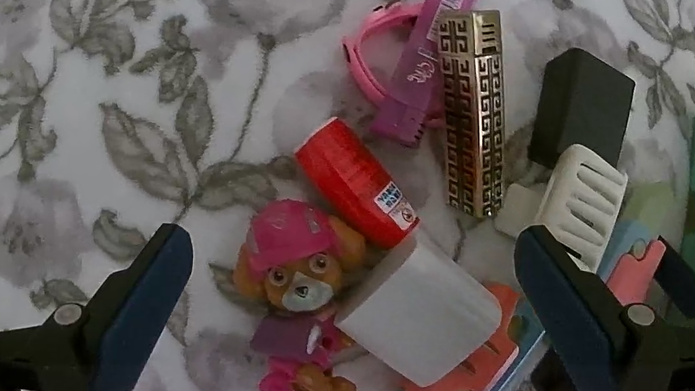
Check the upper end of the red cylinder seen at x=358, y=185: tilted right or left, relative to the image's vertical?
left
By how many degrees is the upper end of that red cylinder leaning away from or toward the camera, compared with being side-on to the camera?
toward the camera by 4°
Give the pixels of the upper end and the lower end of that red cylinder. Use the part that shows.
x=313, y=131 and x=403, y=239
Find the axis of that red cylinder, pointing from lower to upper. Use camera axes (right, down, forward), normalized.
[-0.64, -0.77, -0.06]
